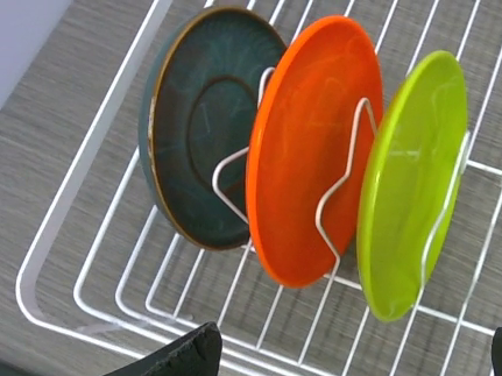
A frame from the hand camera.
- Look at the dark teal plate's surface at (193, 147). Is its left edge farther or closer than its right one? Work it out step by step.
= Normal (right, down, forward): (0.80, 0.09, -0.59)
Result: Closer
